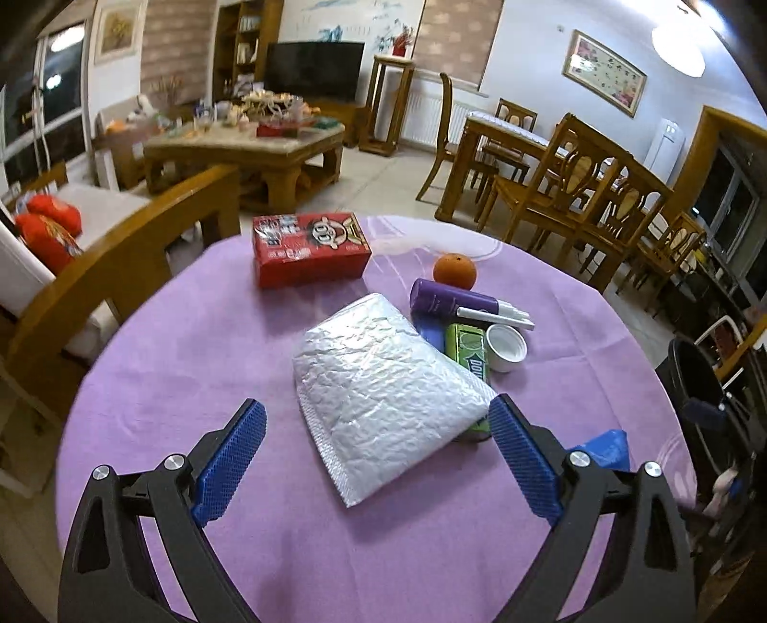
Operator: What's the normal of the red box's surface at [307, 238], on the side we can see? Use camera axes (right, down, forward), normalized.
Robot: (0.30, -0.53, -0.80)
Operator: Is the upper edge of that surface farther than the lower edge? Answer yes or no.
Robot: yes
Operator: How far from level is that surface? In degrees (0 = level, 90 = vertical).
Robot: 10 degrees
